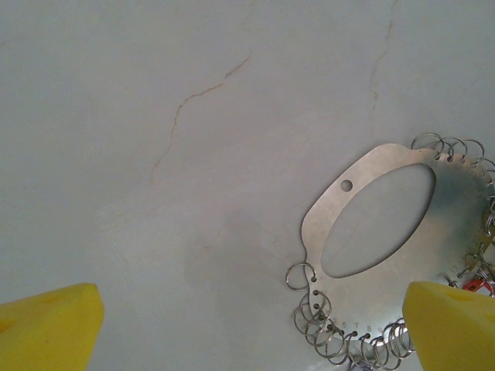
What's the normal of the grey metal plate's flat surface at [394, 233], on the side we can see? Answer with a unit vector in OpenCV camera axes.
x=0.01, y=-0.11, z=-0.99
